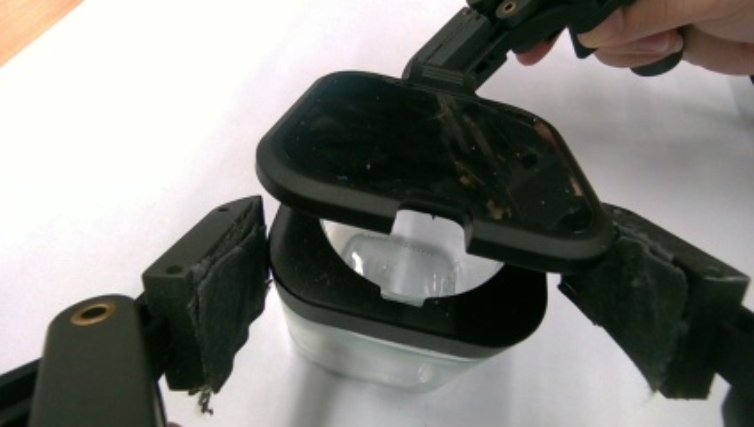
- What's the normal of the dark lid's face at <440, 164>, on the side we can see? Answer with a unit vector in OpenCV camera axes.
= [0.13, -0.70, -0.71]
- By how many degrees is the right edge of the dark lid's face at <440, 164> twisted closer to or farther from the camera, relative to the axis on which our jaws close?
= Farther from the camera by 7°.
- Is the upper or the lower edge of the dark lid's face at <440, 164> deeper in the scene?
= The upper edge.
